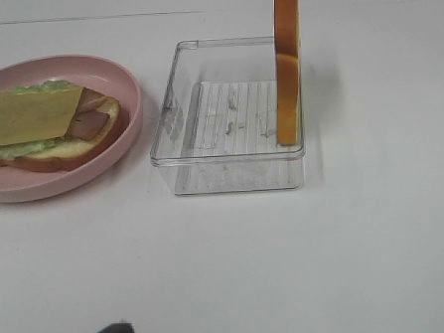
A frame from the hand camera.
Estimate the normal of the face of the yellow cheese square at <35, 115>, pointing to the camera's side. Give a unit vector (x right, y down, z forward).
(-0.20, -0.70, -0.68)
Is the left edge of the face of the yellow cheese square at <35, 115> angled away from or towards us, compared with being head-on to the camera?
Away
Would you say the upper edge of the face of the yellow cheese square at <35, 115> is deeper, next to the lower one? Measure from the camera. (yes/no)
Yes
